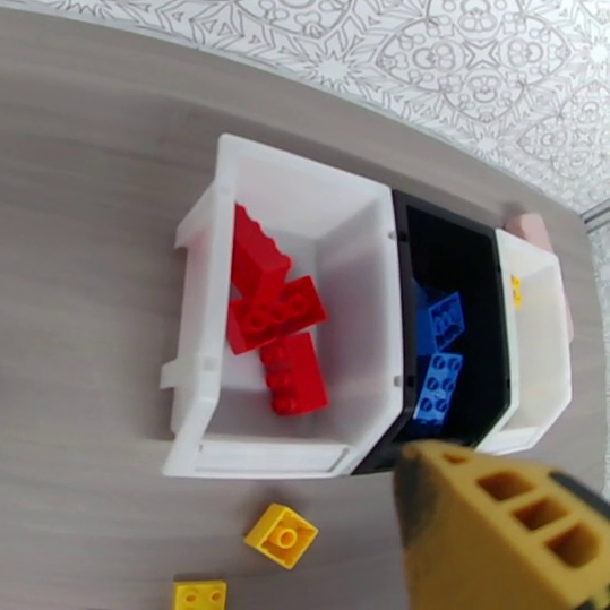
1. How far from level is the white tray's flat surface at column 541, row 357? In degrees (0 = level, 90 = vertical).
88 degrees
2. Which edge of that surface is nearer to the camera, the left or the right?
The right edge
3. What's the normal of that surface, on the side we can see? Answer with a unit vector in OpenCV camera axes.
(-0.83, -0.16, -0.54)
